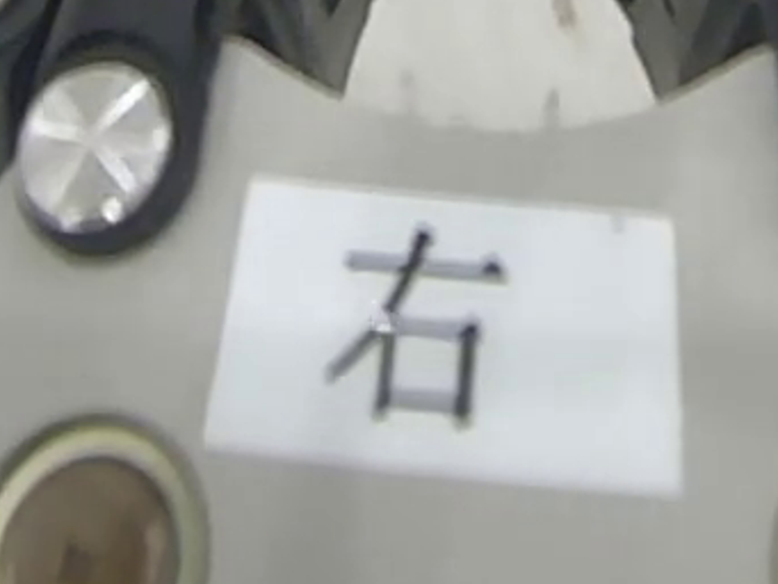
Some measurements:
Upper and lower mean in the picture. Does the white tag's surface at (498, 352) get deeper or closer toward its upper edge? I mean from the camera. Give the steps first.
Normal (right, down, forward): (-0.08, -0.29, -0.95)
Result: Deeper.
